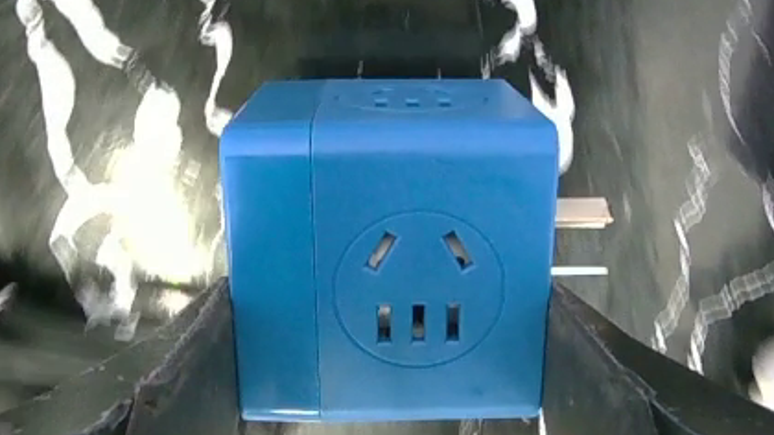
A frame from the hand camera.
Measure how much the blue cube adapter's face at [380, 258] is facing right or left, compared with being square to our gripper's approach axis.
2 degrees right
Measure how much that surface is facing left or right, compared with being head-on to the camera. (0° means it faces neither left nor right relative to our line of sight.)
0 degrees
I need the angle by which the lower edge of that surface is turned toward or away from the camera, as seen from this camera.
20 degrees away
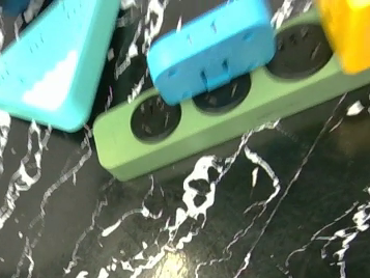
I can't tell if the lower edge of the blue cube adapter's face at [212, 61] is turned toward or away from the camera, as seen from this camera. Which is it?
away
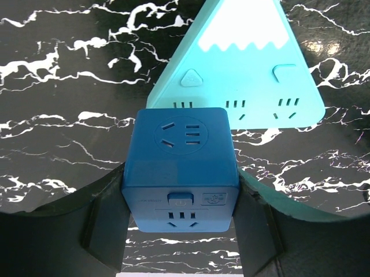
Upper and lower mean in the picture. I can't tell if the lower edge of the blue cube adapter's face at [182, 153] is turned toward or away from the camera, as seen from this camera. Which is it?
toward
